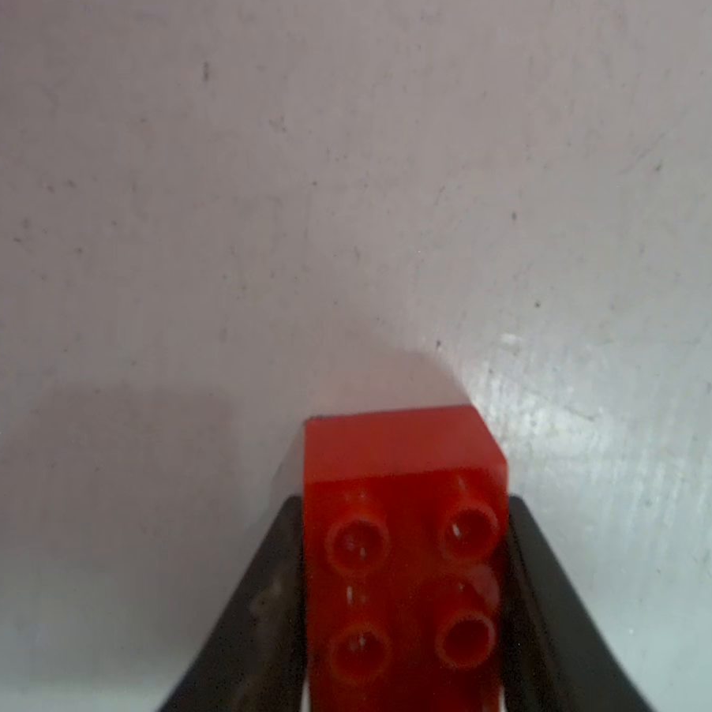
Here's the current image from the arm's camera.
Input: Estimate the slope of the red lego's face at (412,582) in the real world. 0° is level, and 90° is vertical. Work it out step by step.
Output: Normal (right, down, forward): x=0.06, y=0.25, z=-0.97
Up: x=0.07, y=0.35, z=-0.93
Result: 6°
